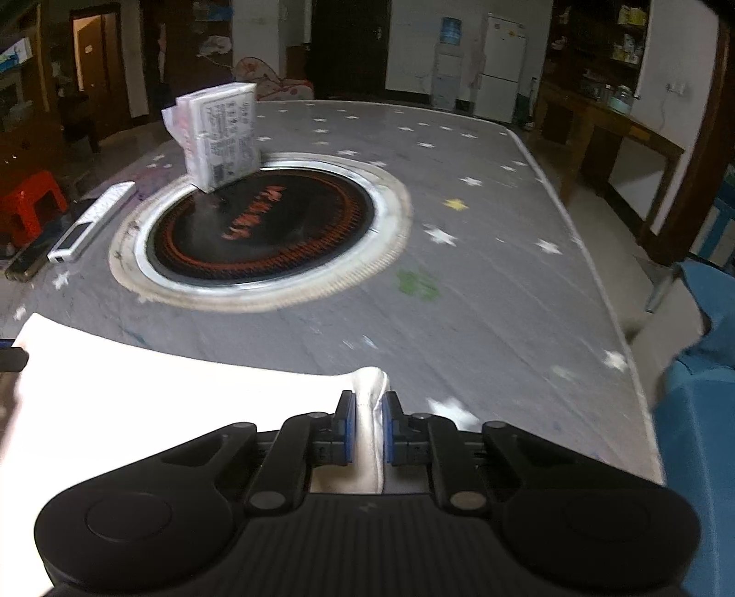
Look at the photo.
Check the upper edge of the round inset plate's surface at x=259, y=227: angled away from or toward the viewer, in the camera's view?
Away
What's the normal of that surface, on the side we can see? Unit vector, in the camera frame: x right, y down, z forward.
x=0.04, y=-0.73, z=-0.68
